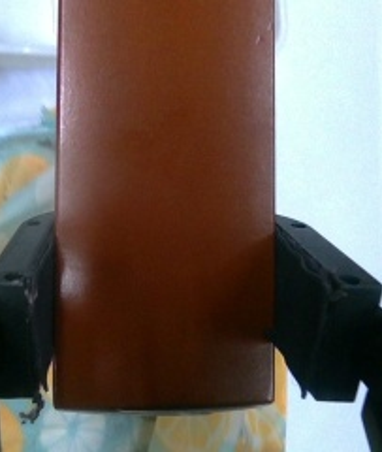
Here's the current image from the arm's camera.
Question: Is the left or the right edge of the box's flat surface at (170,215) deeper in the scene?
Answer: The right edge.

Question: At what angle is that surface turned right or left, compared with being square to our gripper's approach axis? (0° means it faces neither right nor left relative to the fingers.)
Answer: Right by 1 degree.

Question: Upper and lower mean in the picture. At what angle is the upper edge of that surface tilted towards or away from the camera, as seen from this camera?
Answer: Away from the camera by 3 degrees.

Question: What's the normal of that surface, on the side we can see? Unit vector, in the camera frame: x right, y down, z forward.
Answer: [0.20, -0.03, -0.98]

